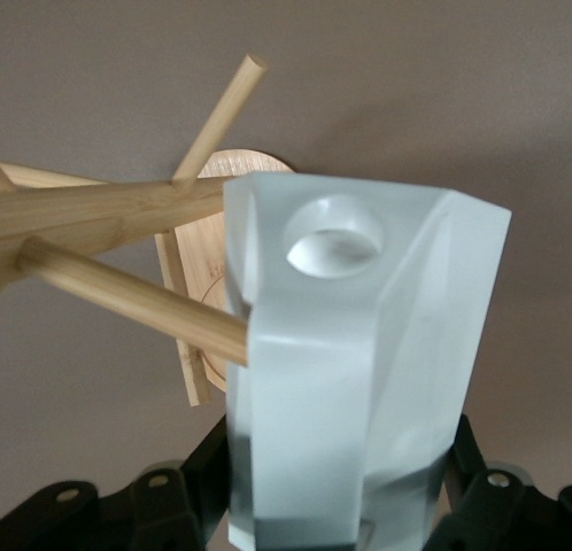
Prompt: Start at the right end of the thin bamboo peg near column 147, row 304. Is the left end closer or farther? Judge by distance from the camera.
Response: farther

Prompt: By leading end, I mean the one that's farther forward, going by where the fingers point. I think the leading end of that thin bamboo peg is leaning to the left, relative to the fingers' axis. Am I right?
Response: yes

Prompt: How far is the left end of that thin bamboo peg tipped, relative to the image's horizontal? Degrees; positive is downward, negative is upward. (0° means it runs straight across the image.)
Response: -24

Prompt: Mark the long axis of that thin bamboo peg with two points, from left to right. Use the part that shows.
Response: column 20, row 249 and column 252, row 349

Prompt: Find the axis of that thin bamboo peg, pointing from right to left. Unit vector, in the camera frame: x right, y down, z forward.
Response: x=-0.84, y=-0.32, z=0.44

